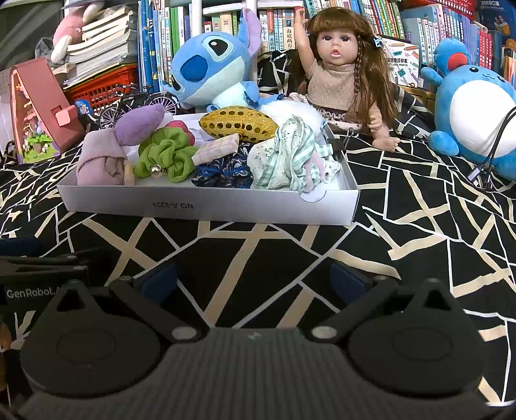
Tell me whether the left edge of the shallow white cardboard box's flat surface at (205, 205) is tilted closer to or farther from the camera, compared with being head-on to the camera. Farther
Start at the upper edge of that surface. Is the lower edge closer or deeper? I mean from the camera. Deeper
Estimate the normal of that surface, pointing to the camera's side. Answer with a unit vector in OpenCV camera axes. (-0.09, 0.65, -0.76)
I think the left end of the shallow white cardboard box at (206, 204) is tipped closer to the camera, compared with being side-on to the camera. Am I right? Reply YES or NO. NO
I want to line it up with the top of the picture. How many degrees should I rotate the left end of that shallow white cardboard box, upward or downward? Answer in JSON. {"turn": "down", "degrees": 3}
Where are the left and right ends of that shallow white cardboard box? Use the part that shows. (57, 196) and (358, 211)
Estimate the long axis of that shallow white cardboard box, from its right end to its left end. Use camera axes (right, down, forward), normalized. (-0.99, -0.05, 0.10)
